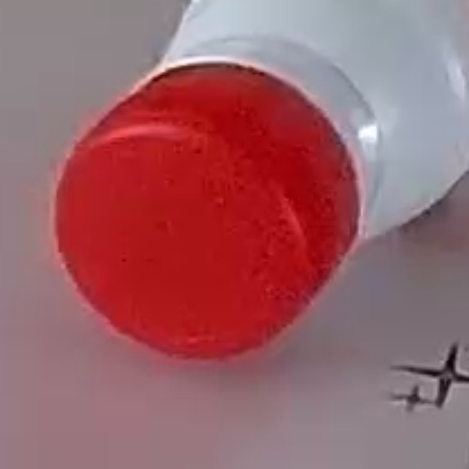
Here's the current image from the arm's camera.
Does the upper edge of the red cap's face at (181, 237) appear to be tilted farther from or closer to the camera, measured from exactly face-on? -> Closer.
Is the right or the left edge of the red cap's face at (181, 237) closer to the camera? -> Right.
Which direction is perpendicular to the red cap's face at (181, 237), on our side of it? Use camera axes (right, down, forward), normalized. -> [-0.37, 0.41, -0.83]
